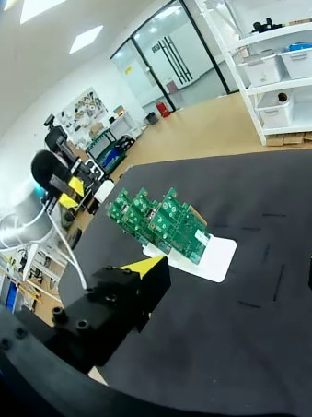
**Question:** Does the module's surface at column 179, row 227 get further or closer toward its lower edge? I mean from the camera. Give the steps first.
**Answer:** Normal (right, down, forward): [0.57, 0.09, -0.82]
Result: further

